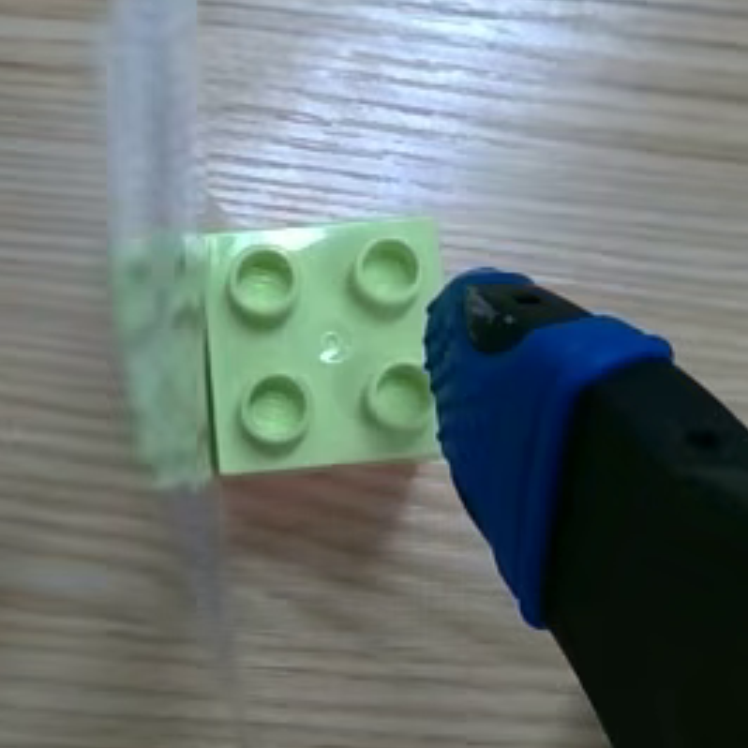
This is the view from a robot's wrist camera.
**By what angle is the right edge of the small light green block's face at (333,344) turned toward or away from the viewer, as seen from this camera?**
Away by 6°

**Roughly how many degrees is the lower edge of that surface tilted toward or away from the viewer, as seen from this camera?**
0°

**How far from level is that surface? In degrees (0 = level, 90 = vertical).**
8°

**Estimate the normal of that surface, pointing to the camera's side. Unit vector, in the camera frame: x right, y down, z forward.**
(0.14, 0.02, -0.99)

